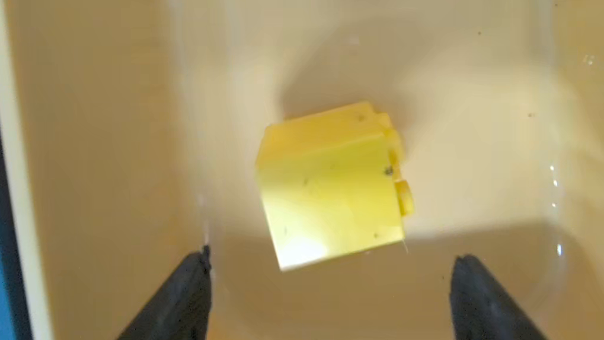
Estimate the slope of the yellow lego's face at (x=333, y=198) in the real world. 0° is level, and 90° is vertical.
1°.
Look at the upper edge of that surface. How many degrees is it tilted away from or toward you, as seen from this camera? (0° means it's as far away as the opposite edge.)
Toward me by 23°.
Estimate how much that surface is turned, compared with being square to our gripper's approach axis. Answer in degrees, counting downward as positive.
-24
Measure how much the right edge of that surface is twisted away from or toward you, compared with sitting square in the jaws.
Toward me by 5°.
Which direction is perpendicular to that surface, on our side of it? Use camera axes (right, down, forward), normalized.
[-0.15, 0.33, -0.93]
